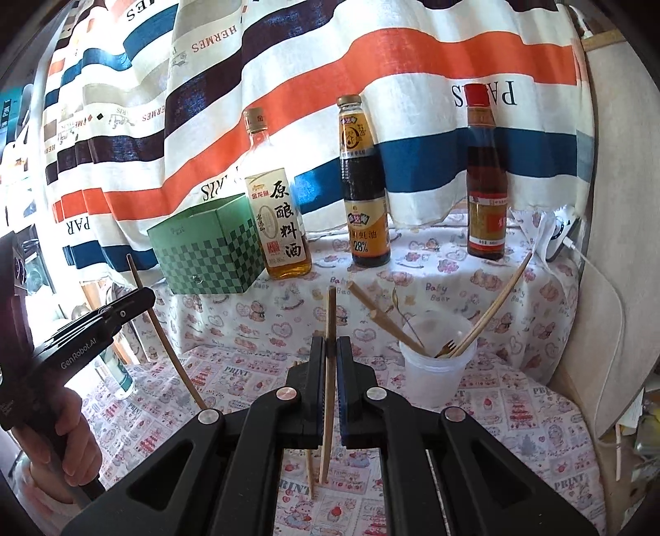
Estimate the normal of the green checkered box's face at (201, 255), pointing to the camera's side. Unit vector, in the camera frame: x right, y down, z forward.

[-0.19, 0.48, -0.85]

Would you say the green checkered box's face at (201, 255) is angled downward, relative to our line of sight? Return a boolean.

true

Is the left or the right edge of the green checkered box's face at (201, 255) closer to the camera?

right

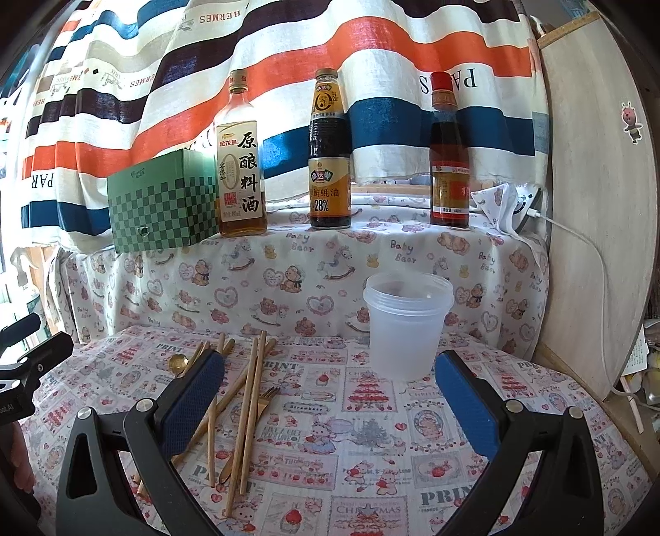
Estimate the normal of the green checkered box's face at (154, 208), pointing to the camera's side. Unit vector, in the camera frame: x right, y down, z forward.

[-0.04, 0.33, -0.94]

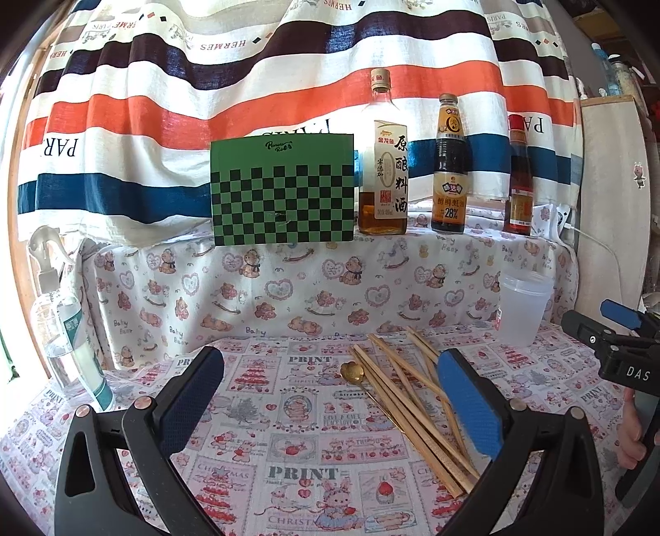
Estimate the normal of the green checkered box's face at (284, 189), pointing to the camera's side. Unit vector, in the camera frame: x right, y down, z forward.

[0.09, 0.32, -0.94]

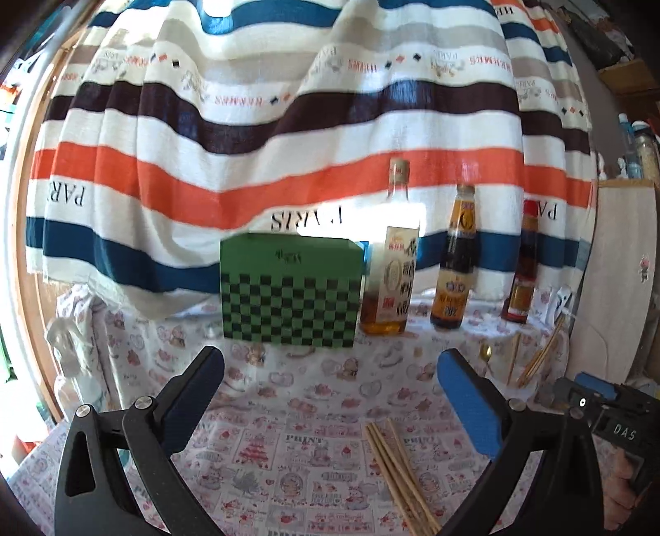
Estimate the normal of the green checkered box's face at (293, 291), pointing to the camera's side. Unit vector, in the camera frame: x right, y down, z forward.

[0.06, 0.22, -0.97]

